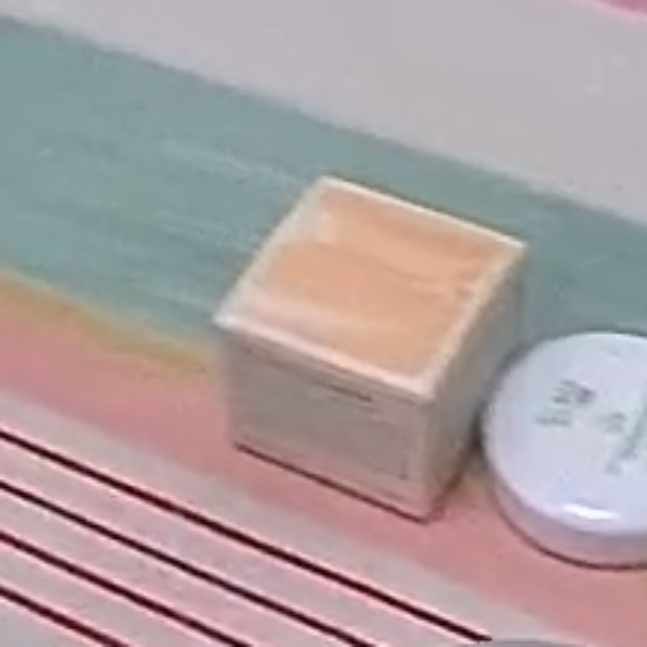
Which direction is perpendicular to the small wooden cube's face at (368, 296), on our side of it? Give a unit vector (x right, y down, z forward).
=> (-0.07, -0.65, -0.76)
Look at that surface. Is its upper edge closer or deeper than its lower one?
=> Deeper
